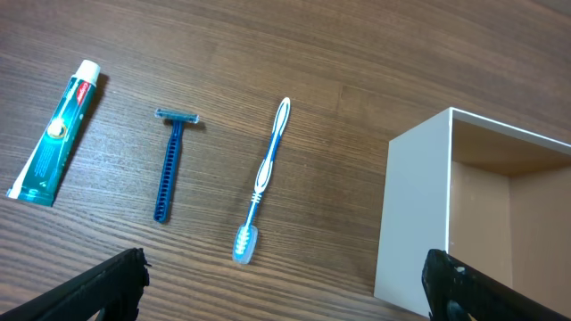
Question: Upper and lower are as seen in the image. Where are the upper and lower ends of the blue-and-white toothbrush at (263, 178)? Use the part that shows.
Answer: (287, 97) and (237, 262)

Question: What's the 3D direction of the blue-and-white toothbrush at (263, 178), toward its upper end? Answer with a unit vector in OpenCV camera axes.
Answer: [0.24, -0.88, 0.40]

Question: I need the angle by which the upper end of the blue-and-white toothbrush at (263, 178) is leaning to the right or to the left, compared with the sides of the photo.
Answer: to the right by 17°

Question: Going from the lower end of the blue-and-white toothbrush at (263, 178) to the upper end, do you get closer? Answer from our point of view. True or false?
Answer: false

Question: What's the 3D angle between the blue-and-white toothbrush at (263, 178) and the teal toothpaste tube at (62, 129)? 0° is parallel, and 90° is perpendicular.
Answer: 13°

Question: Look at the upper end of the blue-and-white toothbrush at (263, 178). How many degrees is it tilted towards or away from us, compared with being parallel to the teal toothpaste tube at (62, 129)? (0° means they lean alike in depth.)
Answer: away from us by 13°

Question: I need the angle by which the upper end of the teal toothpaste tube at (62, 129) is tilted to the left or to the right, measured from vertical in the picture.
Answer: to the right by 24°

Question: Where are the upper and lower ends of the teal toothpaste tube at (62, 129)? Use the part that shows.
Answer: (92, 61) and (29, 202)

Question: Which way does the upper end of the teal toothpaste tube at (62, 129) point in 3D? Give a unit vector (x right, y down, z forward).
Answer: [0.26, -0.95, 0.20]

